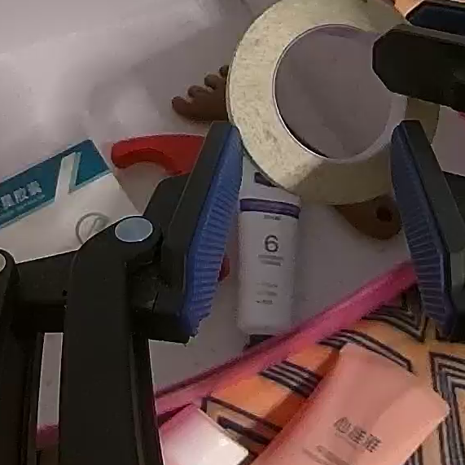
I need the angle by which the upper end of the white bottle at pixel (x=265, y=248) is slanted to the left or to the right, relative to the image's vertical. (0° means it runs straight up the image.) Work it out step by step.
Ends: upper (x=265, y=161); lower (x=267, y=334)
Result: 1 deg left
